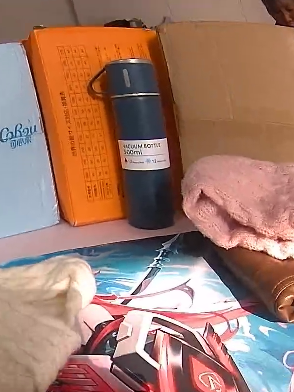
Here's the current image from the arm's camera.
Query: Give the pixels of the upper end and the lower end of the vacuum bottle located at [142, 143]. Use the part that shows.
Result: [126, 59] and [151, 229]
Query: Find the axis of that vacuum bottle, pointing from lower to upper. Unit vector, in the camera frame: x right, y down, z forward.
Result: [-0.06, -0.97, -0.23]
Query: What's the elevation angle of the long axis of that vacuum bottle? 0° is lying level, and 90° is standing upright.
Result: 89 deg
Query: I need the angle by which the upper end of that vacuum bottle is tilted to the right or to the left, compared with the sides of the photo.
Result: left by 8 deg
